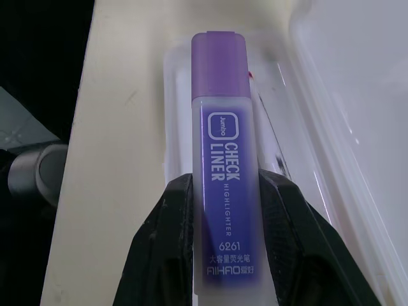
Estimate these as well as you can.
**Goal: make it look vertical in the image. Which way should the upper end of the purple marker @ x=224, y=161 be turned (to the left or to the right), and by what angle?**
turn it right by 2°

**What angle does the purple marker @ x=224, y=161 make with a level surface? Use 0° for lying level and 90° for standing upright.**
9°

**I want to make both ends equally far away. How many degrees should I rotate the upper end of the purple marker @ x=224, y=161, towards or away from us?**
turn it towards us by 21°

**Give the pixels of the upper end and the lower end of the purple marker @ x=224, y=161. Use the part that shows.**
x=219, y=31 and x=230, y=295

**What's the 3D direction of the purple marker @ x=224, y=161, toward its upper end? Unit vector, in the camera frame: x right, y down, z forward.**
x=-0.01, y=-0.95, z=0.32

